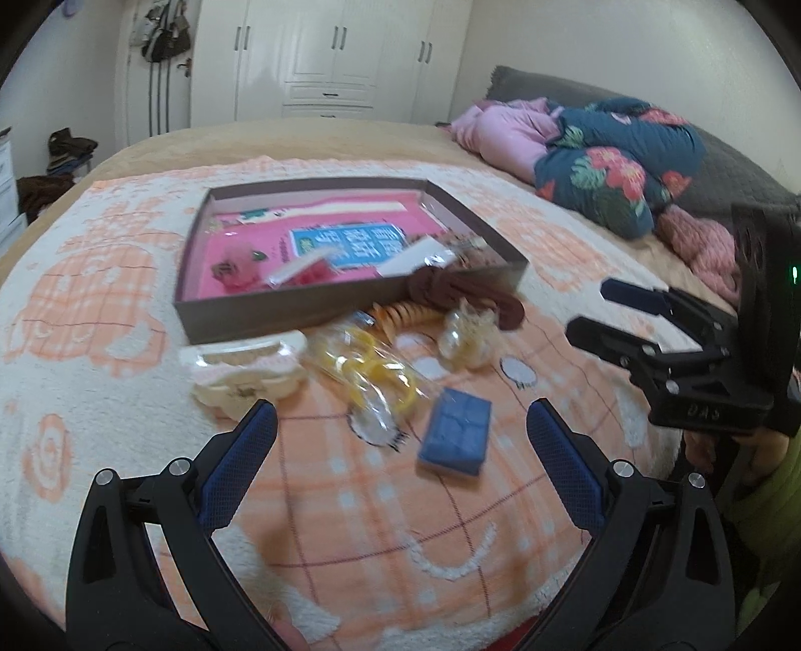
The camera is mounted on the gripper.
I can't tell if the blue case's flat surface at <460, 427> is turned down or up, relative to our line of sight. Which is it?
Up
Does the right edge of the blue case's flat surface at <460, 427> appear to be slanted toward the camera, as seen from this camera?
No
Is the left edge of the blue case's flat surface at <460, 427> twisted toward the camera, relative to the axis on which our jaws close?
Yes
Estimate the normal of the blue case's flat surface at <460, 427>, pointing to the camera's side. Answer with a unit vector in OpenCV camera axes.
(0.19, -0.78, -0.59)
